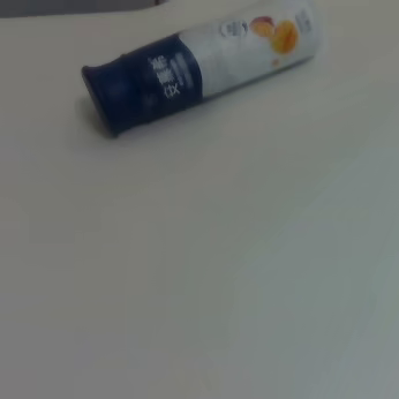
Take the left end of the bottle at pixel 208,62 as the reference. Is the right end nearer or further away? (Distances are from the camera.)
further away
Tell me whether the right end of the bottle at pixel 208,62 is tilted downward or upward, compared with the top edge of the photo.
up
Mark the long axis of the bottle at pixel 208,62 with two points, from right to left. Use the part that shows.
318,17 and 96,107
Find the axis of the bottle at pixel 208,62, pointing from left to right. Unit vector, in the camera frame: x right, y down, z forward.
[0.89, -0.43, 0.12]
